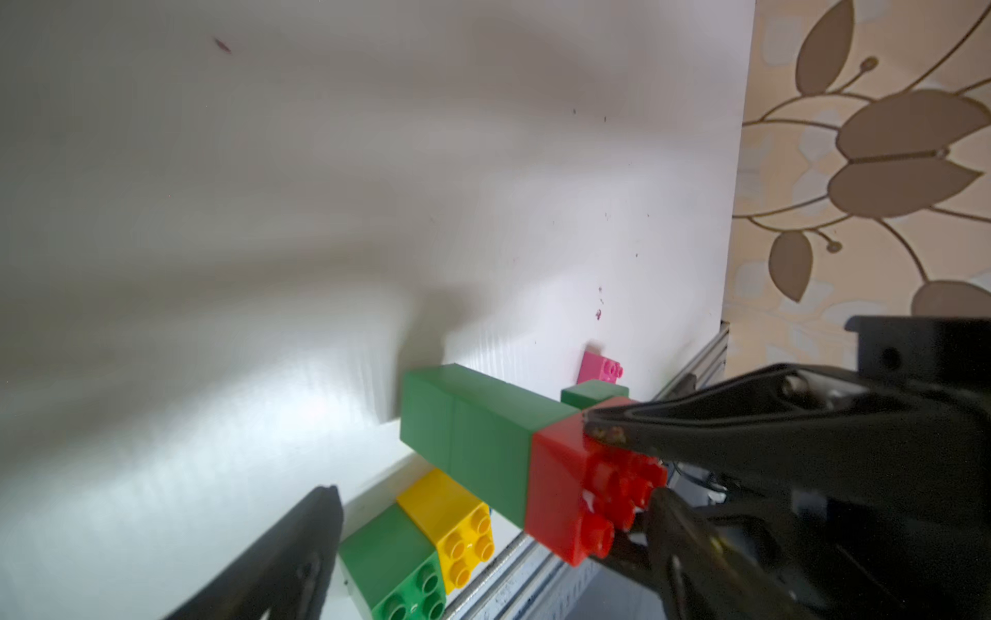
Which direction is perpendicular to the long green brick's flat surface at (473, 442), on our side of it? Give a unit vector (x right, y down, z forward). [-0.64, 0.00, -0.77]
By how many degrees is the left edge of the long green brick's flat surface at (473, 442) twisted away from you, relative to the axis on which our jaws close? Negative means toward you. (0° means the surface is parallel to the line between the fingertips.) 40
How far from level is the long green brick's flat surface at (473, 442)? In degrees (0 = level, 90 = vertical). 85 degrees.
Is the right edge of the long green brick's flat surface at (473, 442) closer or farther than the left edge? Closer.
